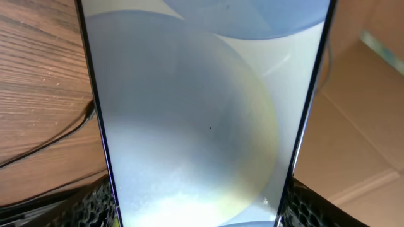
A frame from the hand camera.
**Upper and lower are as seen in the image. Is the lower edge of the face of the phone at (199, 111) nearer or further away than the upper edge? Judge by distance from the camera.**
further away

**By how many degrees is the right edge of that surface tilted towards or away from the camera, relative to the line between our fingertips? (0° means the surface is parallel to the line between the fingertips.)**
2° towards the camera

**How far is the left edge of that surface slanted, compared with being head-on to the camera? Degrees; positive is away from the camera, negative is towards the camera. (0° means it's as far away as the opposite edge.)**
4

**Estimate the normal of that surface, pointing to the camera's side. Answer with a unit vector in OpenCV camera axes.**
[-0.05, 0.38, -0.92]

